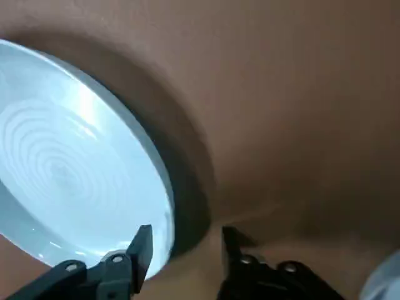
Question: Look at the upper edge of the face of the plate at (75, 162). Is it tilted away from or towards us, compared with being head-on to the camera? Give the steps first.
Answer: Normal (right, down, forward): x=-0.30, y=0.49, z=-0.82
Result: towards

